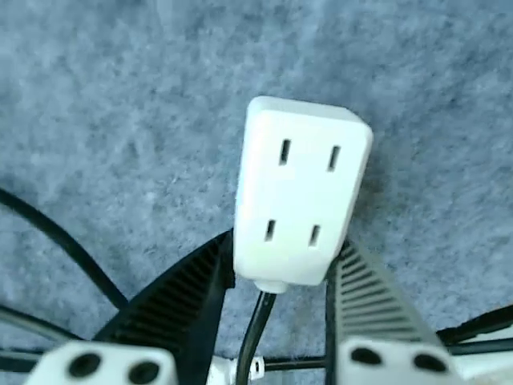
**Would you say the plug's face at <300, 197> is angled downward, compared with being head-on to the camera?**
Yes

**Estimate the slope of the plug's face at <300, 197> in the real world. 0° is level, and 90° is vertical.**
6 degrees

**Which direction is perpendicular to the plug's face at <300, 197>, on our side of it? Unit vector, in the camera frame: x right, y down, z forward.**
(-0.06, 0.47, -0.88)

